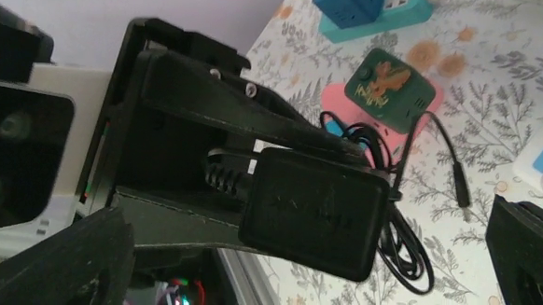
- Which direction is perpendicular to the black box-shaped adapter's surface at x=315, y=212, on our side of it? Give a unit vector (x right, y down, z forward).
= x=-0.29, y=-0.01, z=-0.96
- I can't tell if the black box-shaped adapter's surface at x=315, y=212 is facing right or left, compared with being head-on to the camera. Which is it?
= Left
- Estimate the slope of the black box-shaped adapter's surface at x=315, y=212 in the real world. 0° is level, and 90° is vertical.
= 37 degrees
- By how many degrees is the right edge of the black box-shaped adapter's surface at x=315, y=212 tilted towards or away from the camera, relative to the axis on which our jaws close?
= Towards the camera by 9 degrees
